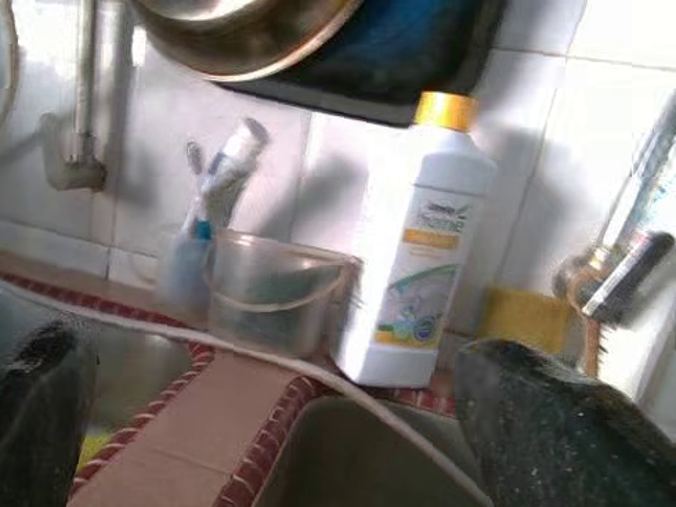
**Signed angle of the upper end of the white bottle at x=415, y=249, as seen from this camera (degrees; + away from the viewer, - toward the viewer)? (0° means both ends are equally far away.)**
-7

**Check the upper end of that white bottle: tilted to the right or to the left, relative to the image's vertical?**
right

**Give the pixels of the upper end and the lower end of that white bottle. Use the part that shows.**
x=453, y=94 and x=380, y=389

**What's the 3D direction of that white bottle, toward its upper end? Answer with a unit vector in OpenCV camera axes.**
x=0.19, y=-0.97, z=-0.14

